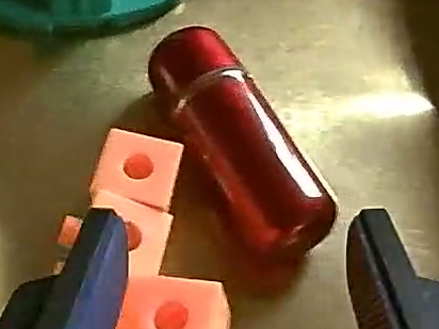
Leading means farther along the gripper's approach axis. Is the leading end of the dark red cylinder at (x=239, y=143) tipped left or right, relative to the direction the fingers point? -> Left.
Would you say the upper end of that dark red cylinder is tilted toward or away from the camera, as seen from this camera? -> Away from the camera.
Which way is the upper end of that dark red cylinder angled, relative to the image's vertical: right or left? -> Left.
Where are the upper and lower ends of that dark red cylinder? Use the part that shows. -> (x=175, y=31) and (x=303, y=254)
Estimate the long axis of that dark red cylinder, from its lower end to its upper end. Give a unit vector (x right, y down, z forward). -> (-0.45, -0.82, 0.37)
